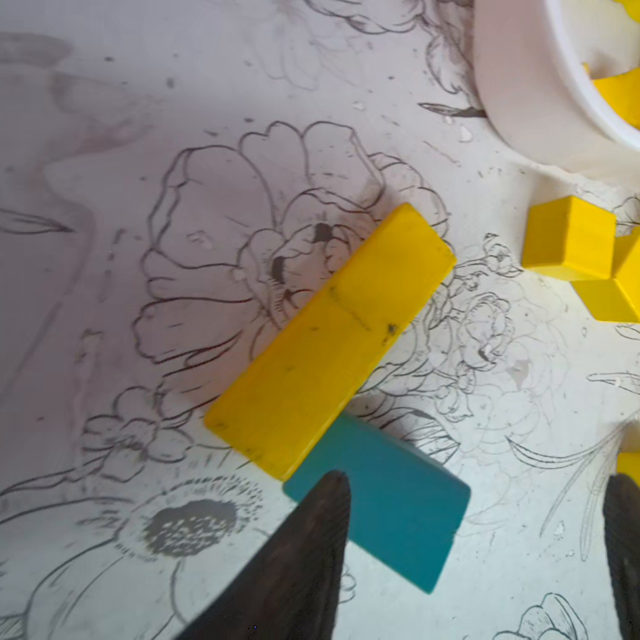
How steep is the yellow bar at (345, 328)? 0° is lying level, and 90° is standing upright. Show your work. Ends: upper (428, 221); lower (246, 457)
Axis, lower to upper (right, down, forward): (0.62, -0.78, 0.08)
Up: (0.19, 0.04, -0.98)
Result: 0 deg.
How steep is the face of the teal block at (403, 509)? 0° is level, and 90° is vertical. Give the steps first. Normal (right, down, forward): (-0.45, -0.34, -0.83)
Up: (0.19, 0.04, -0.98)
Result: 45 deg.
